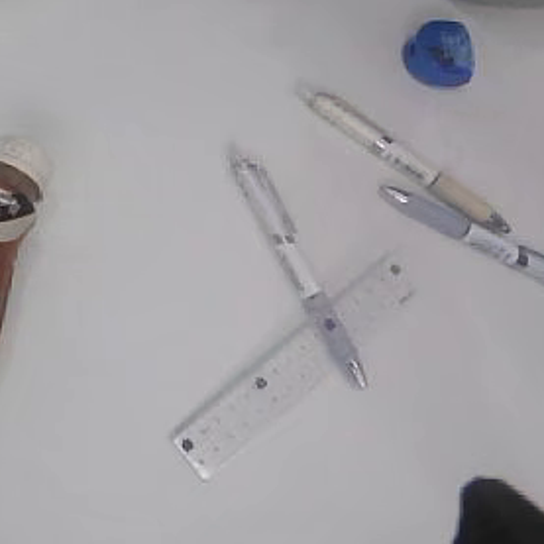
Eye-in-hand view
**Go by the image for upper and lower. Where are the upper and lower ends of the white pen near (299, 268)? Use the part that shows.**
(237, 148) and (361, 389)

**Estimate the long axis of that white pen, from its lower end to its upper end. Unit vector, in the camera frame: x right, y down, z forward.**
[-0.45, -0.88, 0.12]

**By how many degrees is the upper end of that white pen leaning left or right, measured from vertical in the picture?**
left by 27 deg

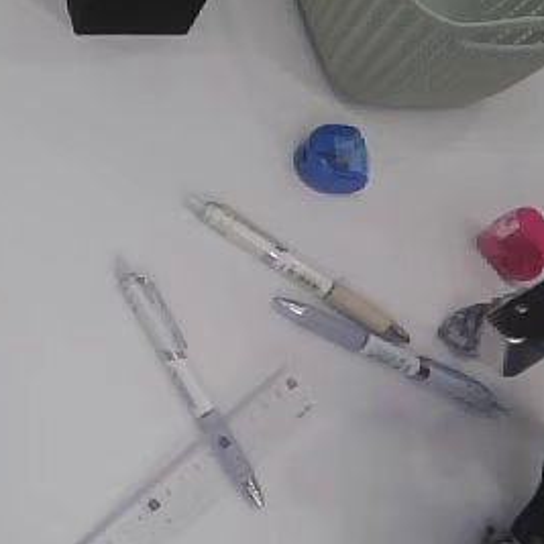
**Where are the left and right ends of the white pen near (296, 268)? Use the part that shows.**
(189, 197) and (407, 341)

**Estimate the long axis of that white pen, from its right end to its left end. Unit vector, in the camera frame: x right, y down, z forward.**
[-0.82, -0.55, -0.14]

